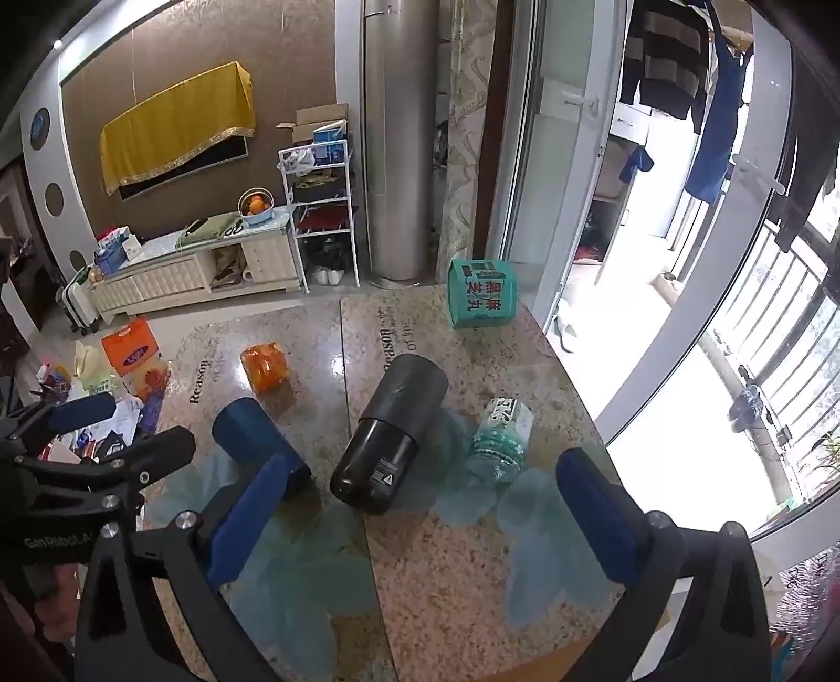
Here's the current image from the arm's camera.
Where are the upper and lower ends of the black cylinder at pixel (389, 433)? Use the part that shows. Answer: (428, 359) and (350, 505)
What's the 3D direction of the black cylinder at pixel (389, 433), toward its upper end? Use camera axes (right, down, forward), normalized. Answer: [0.40, -0.70, 0.60]
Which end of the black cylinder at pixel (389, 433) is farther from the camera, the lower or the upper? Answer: The upper end.
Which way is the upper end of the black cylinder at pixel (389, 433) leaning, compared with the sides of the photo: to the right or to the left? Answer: To the right.
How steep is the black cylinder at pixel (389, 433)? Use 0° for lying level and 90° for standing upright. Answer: 3 deg.
